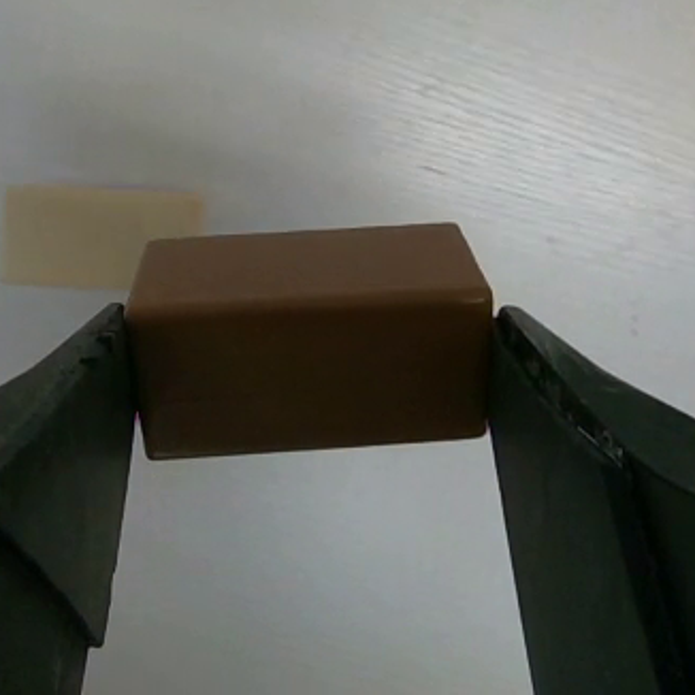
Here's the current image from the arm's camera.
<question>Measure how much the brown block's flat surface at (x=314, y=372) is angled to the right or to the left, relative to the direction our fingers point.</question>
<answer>1° right</answer>
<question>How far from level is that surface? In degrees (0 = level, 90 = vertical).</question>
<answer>21°</answer>
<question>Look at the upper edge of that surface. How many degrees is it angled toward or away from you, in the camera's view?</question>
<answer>37° toward</answer>
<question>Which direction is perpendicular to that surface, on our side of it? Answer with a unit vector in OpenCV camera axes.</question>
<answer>x=0.04, y=0.58, z=-0.81</answer>
